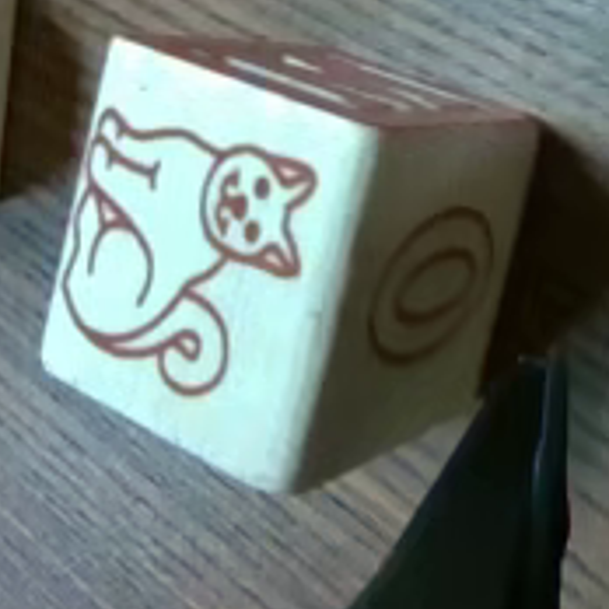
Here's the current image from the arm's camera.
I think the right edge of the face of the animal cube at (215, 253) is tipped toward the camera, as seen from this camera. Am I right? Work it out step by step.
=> Normal (right, down, forward): x=-0.61, y=0.15, z=-0.78
Result: yes
